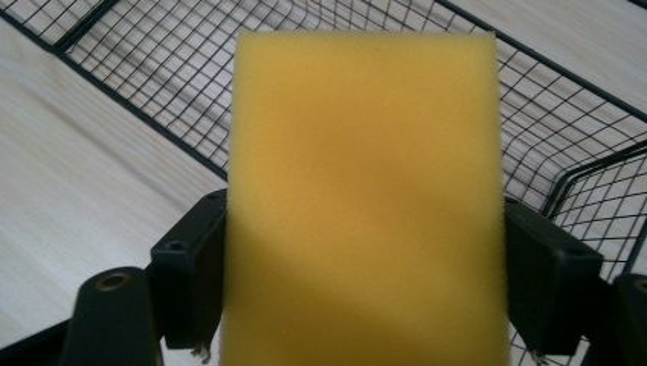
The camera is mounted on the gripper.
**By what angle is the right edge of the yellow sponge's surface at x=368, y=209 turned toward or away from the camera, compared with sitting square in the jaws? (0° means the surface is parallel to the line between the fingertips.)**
Toward the camera by 1 degree.

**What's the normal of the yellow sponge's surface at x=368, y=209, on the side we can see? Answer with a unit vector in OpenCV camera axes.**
x=0.00, y=-0.09, z=-1.00

